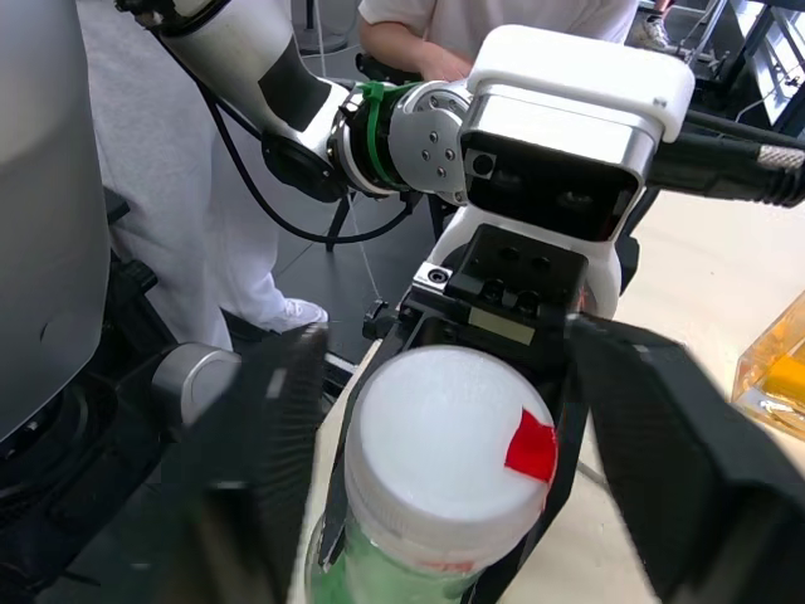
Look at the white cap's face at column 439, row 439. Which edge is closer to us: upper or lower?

The lower edge

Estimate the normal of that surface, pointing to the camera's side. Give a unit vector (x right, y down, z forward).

x=0.06, y=-0.62, z=-0.78

